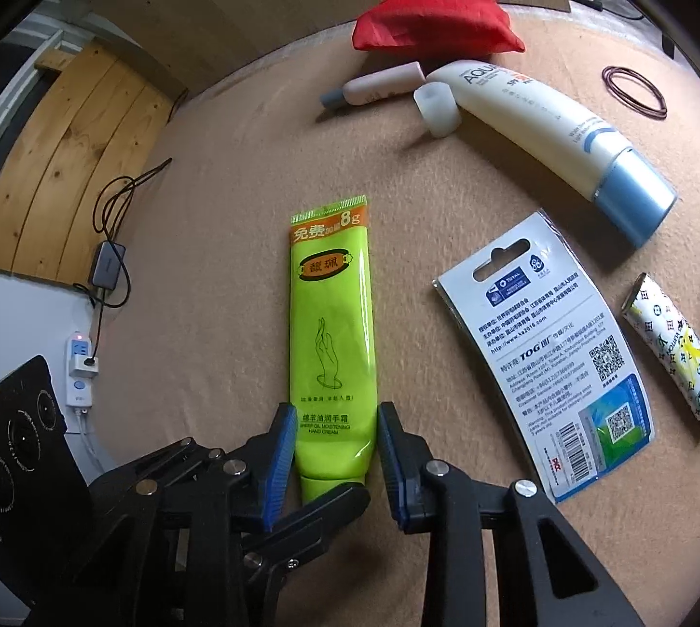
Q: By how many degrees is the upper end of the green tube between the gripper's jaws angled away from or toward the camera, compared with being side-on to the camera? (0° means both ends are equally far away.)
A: 17 degrees away
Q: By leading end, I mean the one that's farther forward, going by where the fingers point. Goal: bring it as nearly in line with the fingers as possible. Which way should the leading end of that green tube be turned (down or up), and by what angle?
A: turn it 60 degrees down
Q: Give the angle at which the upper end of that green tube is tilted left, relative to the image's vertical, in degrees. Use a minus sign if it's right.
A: 2
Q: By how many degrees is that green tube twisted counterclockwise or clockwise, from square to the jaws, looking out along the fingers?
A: 3 degrees counterclockwise
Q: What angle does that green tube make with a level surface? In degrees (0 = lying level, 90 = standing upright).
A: 5 degrees
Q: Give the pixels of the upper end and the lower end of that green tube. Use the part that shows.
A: [326, 196] and [339, 502]
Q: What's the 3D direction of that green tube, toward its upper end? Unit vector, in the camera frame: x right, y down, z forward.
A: [-0.06, -0.94, 0.33]
